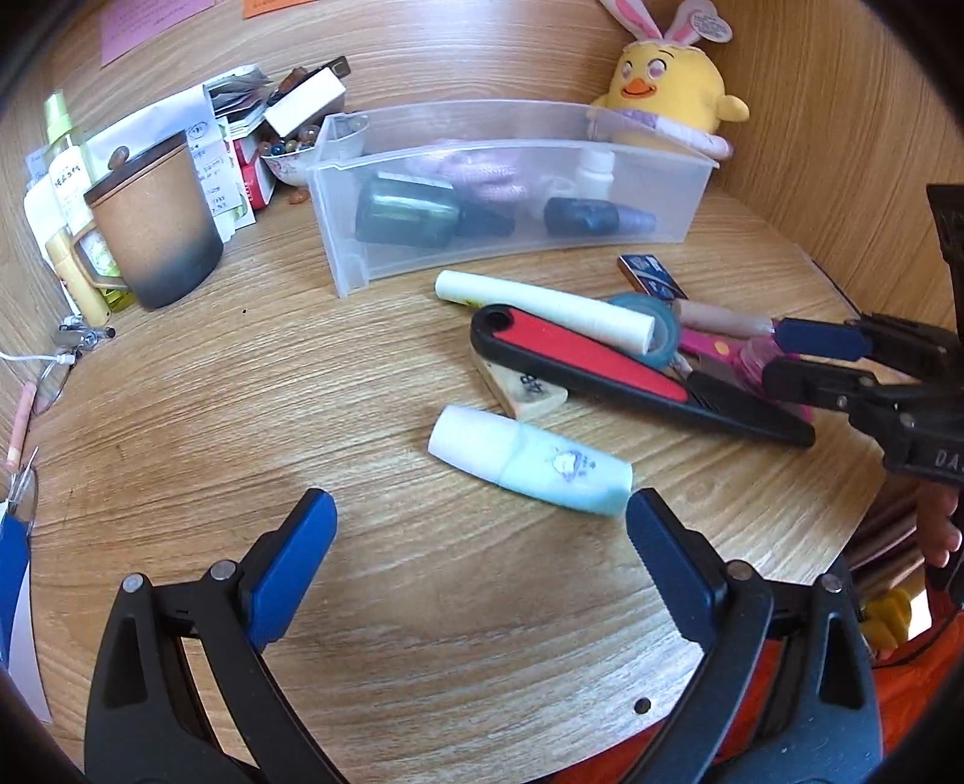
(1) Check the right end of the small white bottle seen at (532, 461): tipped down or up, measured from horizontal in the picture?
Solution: Down.
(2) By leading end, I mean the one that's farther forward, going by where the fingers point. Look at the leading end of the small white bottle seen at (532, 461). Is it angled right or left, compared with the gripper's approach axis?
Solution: Left.
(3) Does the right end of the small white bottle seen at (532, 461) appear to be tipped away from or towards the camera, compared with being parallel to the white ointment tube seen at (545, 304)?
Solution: Away from the camera.
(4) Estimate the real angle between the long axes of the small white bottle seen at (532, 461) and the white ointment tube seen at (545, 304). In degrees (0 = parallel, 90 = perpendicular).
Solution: 16°.
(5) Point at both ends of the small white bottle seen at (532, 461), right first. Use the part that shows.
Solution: (630, 496) and (435, 424)
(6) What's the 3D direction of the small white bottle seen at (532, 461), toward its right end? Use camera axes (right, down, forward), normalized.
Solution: [0.91, 0.32, -0.25]
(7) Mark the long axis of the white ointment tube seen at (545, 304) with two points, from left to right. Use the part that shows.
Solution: (436, 278) and (652, 336)
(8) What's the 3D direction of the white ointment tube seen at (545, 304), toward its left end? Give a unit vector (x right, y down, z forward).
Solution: [-0.79, -0.34, 0.51]
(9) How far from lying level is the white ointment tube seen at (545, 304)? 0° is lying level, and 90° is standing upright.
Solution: 12°.
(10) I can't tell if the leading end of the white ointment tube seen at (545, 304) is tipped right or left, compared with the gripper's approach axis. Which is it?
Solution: Left.
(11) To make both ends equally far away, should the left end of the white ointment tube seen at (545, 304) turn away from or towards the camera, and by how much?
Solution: Turn it towards the camera by 28°.
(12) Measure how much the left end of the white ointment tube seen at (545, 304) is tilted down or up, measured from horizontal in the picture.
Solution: Up by 15°.
